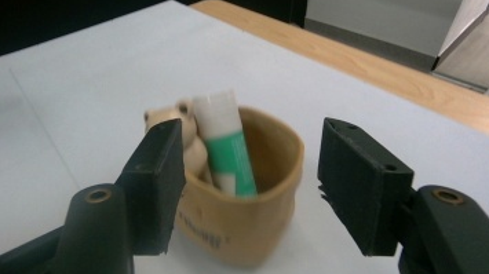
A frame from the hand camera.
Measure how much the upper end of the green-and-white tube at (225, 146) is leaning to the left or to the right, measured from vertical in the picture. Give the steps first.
Ends: upper (210, 94); lower (241, 200)
Result: 16 deg left.

